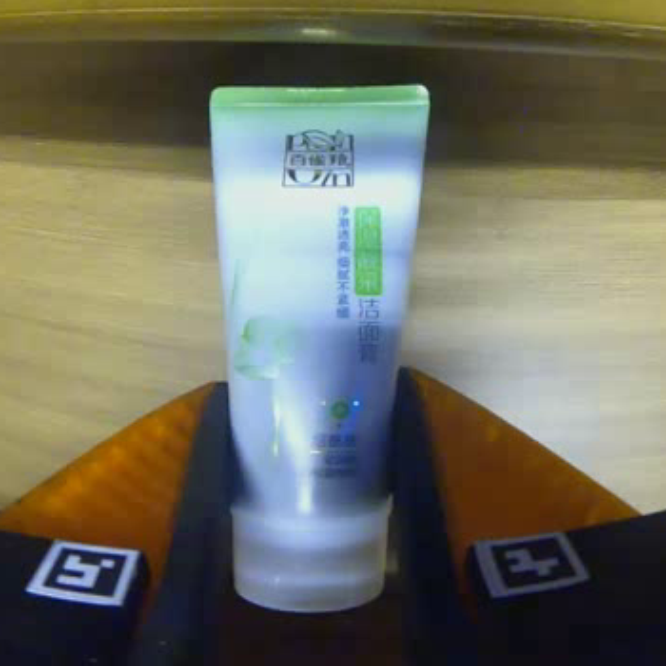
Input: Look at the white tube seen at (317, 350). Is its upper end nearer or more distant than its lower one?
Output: nearer
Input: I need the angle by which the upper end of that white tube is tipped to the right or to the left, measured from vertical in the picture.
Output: 2° right
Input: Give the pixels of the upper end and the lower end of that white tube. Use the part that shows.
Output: (326, 84) and (305, 610)
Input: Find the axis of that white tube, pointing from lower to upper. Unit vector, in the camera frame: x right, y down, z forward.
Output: (0.04, -0.96, -0.28)
